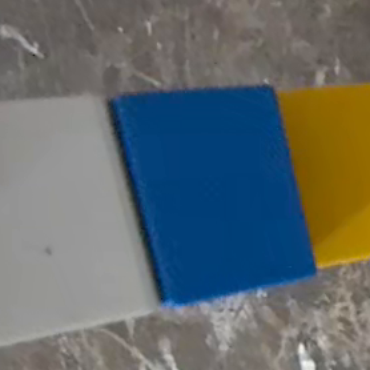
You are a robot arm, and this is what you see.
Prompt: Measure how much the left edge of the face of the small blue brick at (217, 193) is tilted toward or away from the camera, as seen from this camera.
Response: Toward the camera by 19°.

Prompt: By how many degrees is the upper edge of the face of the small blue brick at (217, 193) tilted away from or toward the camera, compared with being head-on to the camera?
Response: Toward the camera by 1°.

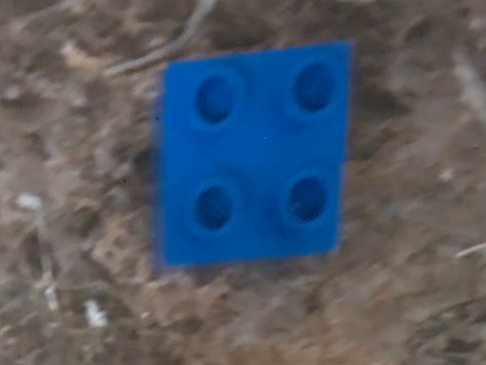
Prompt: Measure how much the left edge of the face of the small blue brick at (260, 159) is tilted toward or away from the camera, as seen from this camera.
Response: Toward the camera by 16°.

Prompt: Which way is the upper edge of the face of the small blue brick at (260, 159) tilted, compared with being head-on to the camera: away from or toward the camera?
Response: Away from the camera.

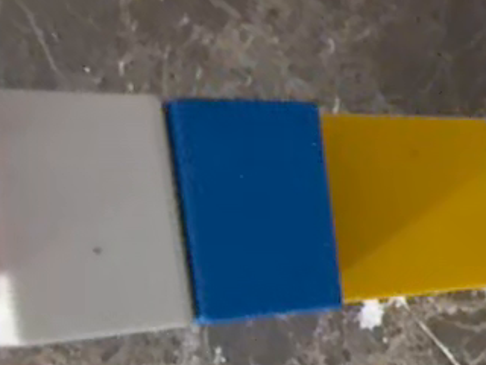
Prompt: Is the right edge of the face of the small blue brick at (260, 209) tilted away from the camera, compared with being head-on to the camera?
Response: Yes.

